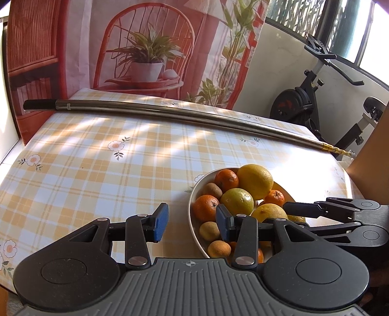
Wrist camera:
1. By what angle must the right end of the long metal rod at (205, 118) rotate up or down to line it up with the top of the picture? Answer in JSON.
{"turn": "up", "degrees": 10}
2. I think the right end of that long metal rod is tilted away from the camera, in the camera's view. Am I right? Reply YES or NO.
YES
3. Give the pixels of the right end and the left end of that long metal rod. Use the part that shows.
(350, 156) and (54, 104)
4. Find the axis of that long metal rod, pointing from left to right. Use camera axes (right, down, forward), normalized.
[0.97, 0.11, 0.23]
